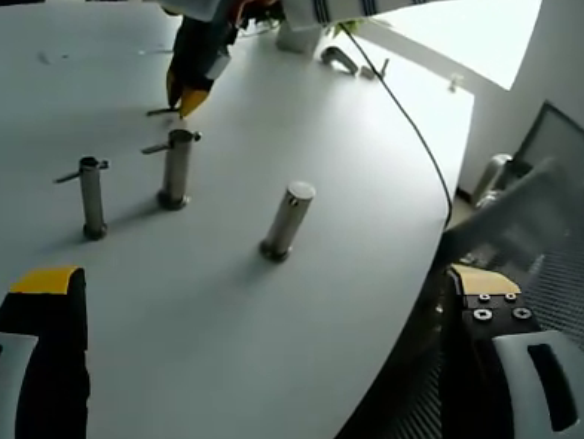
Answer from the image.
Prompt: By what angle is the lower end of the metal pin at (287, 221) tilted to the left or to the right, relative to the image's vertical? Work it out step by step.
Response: Ends: lower (270, 259); upper (303, 181)
Result: Left by 23 deg

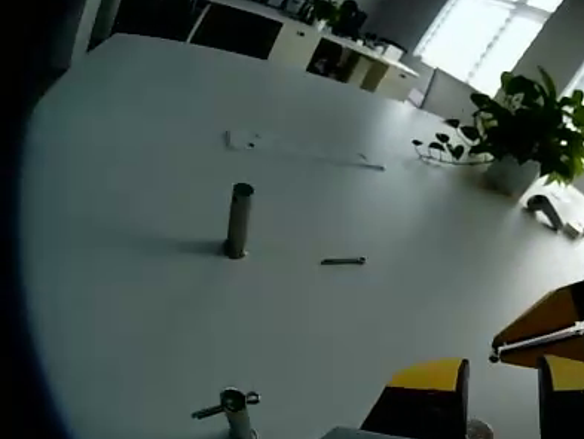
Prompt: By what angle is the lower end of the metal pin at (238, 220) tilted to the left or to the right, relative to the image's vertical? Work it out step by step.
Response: Ends: lower (234, 258); upper (244, 183)
Result: Left by 7 deg

